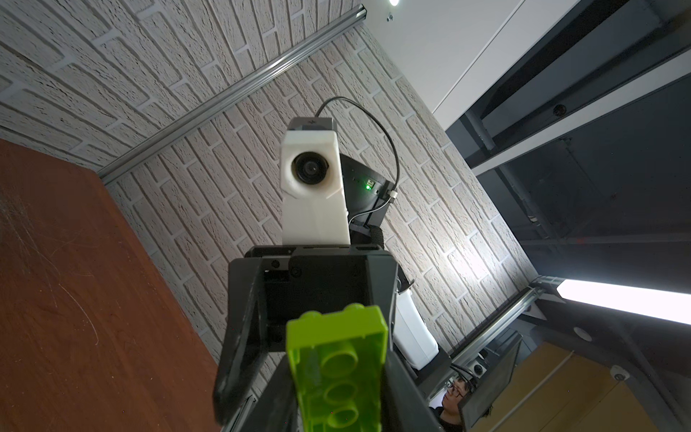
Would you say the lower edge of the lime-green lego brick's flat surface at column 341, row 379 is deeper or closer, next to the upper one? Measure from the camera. deeper
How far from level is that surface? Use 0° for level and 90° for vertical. 77 degrees
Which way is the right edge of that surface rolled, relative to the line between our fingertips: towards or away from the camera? away
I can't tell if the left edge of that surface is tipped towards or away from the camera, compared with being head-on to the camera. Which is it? towards
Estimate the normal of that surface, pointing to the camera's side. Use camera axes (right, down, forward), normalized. [0.18, 0.35, -0.92]
